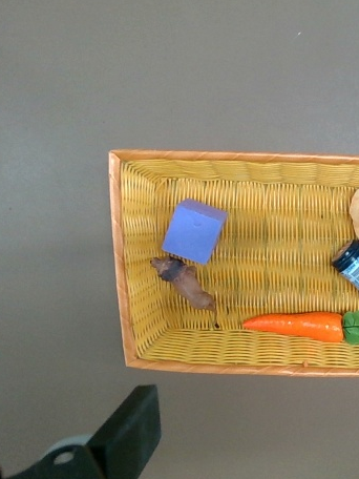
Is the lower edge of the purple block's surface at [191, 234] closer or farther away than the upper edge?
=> Farther away
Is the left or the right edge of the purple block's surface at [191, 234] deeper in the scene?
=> Left
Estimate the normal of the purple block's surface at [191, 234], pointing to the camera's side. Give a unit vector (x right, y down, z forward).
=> (-0.26, 0.16, -0.95)
